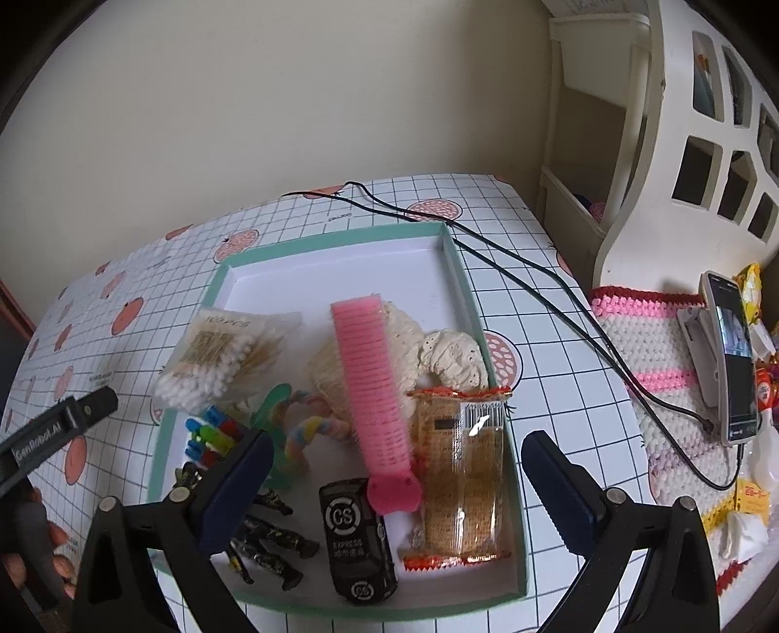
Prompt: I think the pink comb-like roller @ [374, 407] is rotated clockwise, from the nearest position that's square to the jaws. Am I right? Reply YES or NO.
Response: NO

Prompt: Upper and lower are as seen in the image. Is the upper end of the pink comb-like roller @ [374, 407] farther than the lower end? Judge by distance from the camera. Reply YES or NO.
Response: NO

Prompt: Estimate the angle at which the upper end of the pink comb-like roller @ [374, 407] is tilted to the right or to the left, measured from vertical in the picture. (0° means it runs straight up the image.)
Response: to the left by 11°

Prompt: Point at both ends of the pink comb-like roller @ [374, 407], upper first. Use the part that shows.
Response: [354, 298] and [398, 514]

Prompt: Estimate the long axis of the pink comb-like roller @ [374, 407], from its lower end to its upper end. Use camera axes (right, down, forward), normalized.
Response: [-0.16, -0.98, -0.11]

